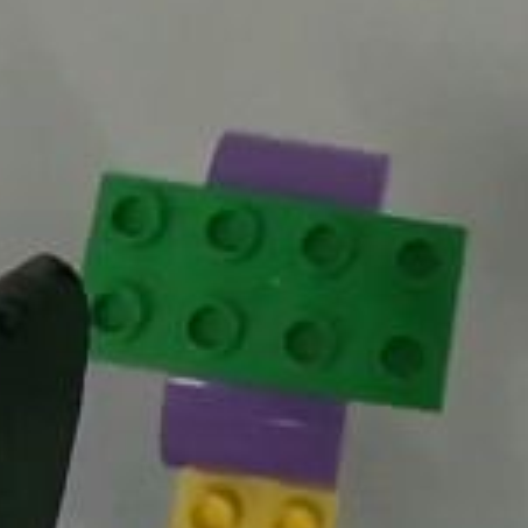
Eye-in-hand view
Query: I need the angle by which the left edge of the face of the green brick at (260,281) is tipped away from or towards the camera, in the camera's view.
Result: Away by 7°.
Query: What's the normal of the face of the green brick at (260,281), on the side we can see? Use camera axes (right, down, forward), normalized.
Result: (-0.12, -0.01, -0.99)
